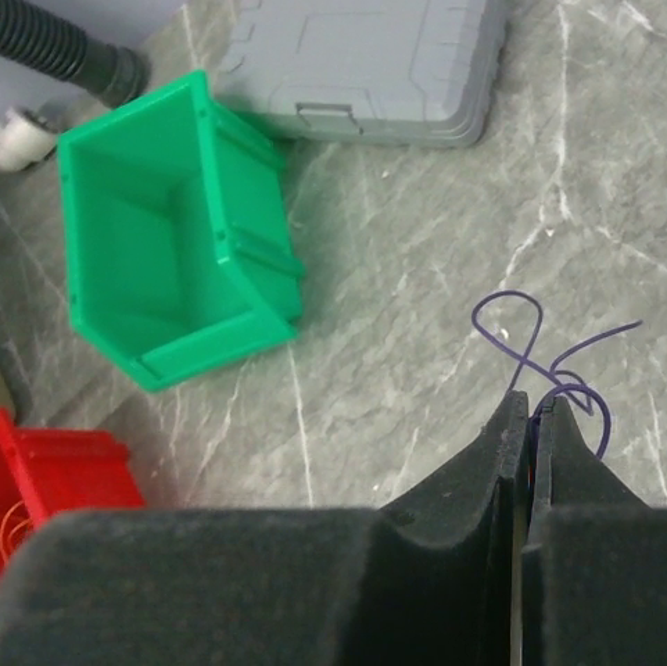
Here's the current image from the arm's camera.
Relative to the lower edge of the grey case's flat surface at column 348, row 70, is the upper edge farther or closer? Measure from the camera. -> Farther
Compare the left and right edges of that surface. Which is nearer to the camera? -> Right
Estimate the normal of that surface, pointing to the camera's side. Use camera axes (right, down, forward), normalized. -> (-0.56, -0.16, -0.81)
